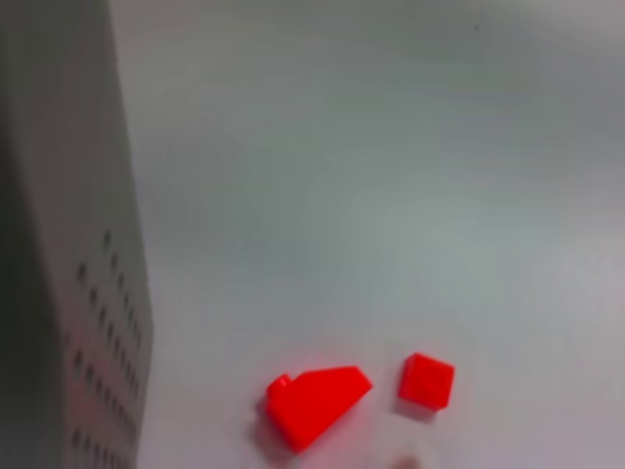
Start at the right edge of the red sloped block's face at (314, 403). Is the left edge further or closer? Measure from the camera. closer
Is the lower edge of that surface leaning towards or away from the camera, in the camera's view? towards
